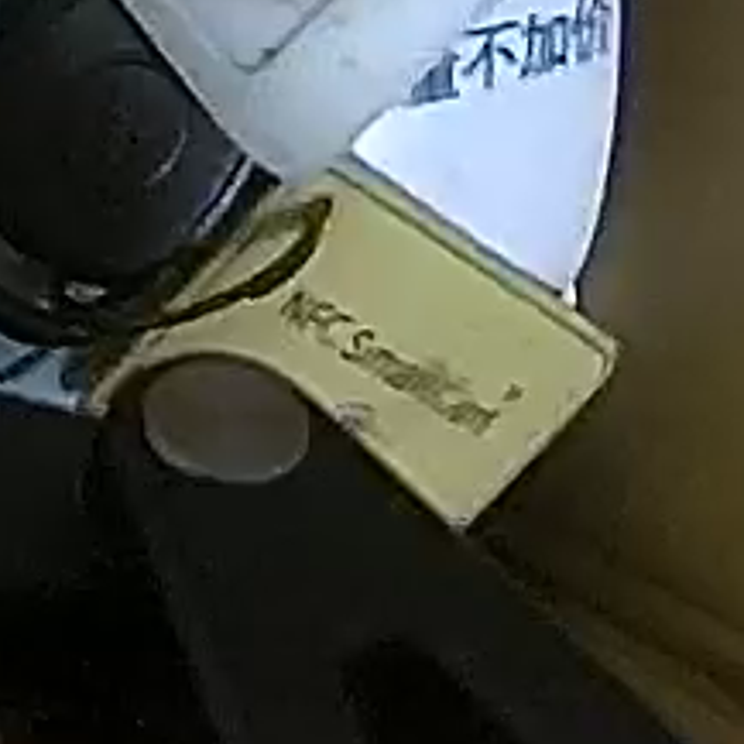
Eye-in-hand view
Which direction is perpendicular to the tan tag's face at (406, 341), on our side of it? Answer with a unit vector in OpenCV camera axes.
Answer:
[0.45, 0.44, -0.78]
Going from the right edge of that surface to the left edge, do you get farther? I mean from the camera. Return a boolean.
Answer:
False
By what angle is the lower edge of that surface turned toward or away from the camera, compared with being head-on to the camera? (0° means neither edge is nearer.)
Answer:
Away by 29°
